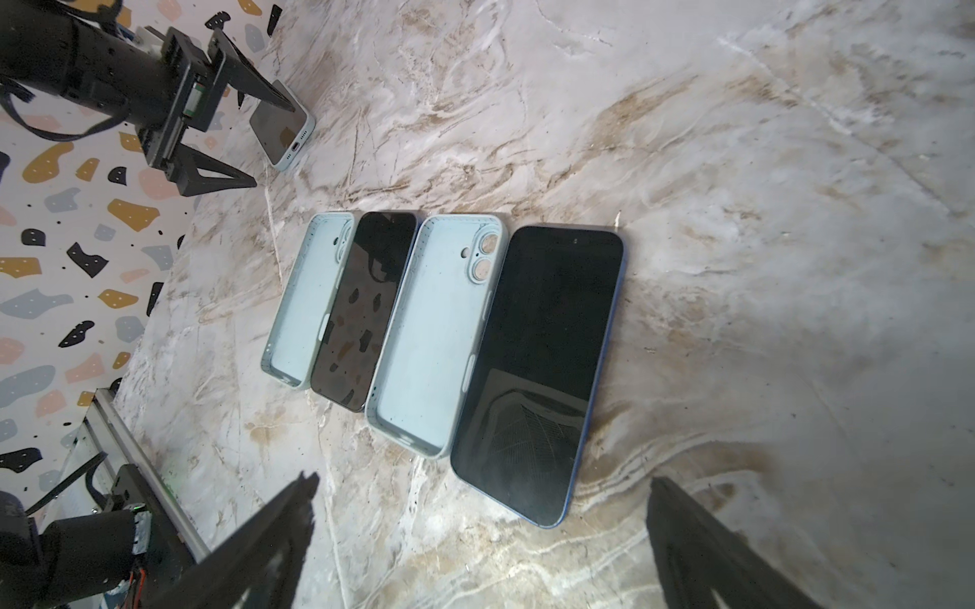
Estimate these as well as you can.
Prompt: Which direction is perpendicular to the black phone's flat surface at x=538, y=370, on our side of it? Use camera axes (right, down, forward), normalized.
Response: (-0.48, -0.25, -0.84)

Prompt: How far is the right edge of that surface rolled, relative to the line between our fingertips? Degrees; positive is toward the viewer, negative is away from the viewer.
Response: 30

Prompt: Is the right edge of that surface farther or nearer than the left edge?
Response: nearer

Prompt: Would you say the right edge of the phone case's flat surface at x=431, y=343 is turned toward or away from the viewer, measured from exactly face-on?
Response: toward

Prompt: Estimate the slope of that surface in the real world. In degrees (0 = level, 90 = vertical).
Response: 1°

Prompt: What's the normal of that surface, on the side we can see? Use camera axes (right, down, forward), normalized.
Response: (-0.47, -0.27, -0.84)

